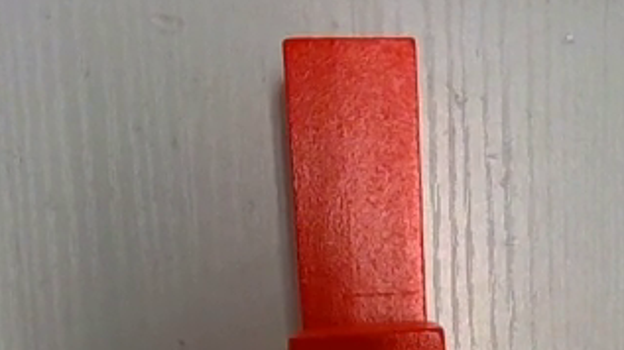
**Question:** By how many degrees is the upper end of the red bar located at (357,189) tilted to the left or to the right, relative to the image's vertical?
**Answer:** 2 degrees to the left.

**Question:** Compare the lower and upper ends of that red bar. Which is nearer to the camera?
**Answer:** The lower end.

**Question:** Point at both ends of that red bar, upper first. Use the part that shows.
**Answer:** (352,37) and (362,326)

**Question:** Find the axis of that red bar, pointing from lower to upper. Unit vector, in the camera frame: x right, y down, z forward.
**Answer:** (-0.02, -0.99, 0.16)

